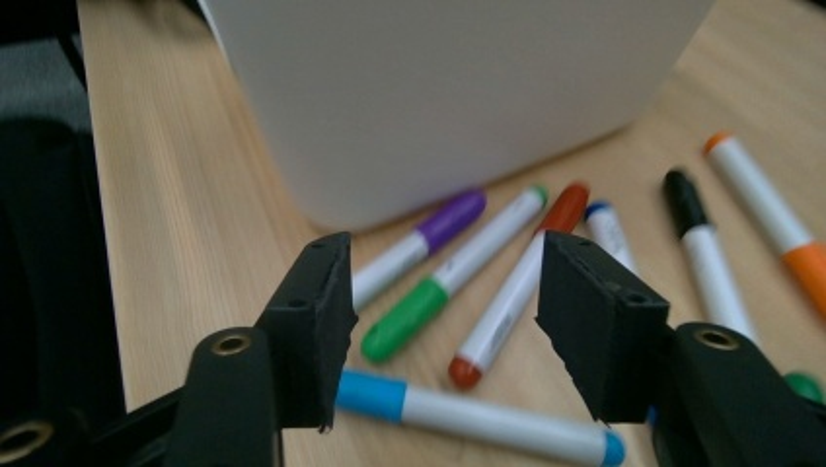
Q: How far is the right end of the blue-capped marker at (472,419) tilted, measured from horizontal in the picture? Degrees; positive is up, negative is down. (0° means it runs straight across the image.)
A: -12
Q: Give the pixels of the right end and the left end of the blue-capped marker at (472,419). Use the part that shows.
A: (624,451) and (338,390)
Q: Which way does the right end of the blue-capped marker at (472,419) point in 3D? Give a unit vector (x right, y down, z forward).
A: x=0.98, y=0.19, z=-0.05
